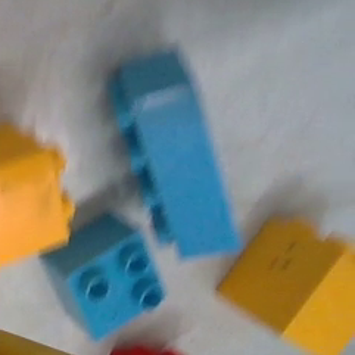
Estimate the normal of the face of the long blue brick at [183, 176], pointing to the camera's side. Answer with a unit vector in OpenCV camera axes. x=0.19, y=0.51, z=-0.84
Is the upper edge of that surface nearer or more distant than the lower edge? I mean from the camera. nearer
